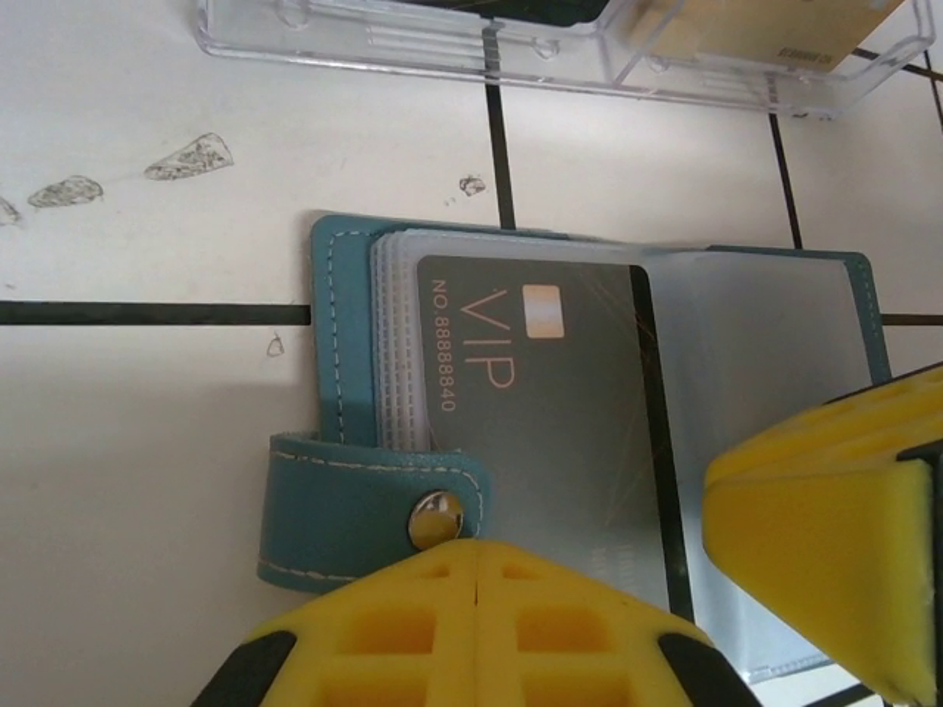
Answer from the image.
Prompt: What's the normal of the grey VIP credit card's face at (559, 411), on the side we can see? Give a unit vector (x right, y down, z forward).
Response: x=0.38, y=-0.18, z=-0.91

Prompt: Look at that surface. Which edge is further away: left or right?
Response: right

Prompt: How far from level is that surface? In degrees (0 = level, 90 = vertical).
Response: 2°

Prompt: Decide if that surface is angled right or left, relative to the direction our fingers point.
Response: right

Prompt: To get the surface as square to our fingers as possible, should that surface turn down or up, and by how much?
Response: turn it 37° down

